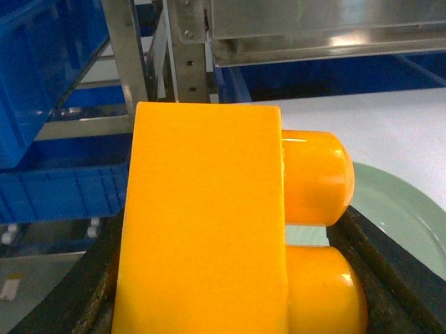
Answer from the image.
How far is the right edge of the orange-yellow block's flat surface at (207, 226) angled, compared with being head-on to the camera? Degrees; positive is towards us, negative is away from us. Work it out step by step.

Normal (right, down, forward): (0.06, -0.26, -0.96)
Result: -1

